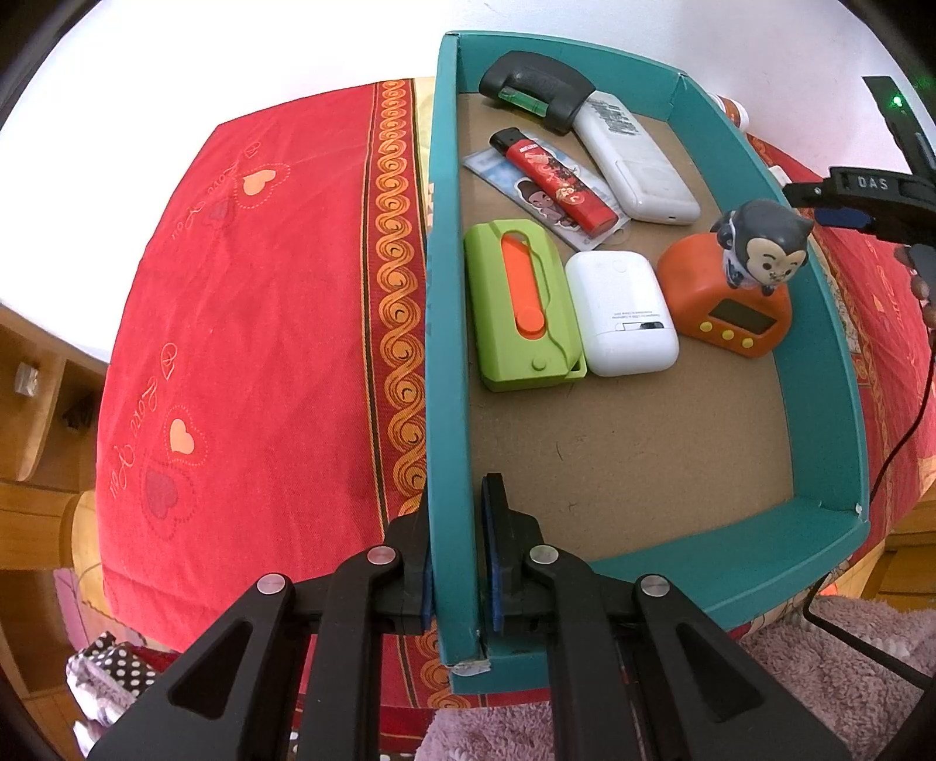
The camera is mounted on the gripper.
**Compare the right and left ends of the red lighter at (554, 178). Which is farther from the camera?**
The left end

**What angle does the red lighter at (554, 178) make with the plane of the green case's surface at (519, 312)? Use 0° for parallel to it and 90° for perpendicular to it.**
2°

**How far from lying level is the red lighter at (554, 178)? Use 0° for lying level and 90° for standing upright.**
2°

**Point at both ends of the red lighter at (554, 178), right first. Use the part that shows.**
(607, 230) and (497, 129)

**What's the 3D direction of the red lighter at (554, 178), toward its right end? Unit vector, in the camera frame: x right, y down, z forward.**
(0.55, 0.81, -0.20)

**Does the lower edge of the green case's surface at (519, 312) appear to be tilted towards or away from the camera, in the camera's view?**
Towards the camera

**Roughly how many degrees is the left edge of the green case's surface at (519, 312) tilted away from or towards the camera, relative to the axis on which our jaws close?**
Away from the camera by 2°

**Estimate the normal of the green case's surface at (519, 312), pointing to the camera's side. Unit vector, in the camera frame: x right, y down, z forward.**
(-0.02, -0.27, -0.96)

